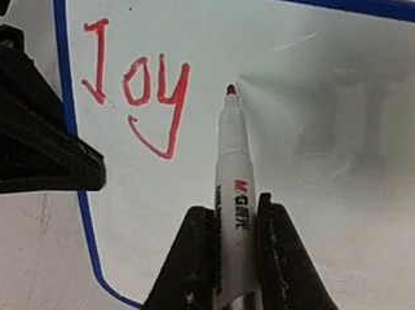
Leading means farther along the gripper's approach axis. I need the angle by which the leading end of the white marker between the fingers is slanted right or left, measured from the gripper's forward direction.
1° left.
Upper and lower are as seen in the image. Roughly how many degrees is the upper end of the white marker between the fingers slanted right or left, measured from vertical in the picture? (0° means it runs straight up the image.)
2° left.
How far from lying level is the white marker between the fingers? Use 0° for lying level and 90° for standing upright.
28°.
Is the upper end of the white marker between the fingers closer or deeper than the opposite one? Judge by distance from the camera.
Deeper.
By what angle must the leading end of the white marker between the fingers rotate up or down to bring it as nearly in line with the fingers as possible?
Turn it 4° up.
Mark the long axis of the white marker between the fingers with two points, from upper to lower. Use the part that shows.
(x=232, y=85) and (x=240, y=309)
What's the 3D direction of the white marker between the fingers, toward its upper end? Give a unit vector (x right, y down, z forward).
x=0.03, y=-0.67, z=0.74
